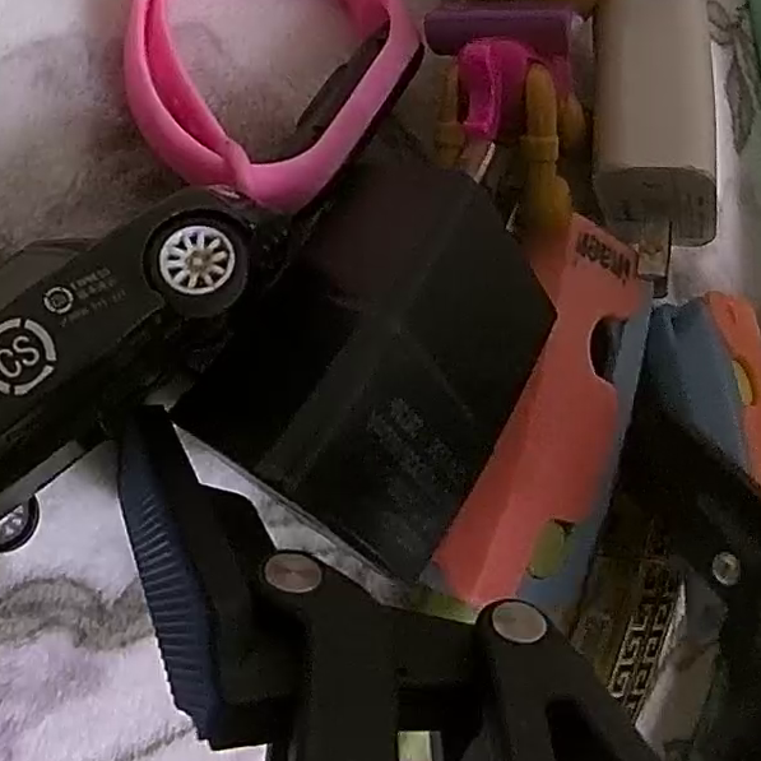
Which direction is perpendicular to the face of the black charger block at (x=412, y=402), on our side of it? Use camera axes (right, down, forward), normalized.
(0.65, 0.17, -0.74)
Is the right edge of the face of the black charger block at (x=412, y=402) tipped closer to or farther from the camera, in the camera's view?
Farther
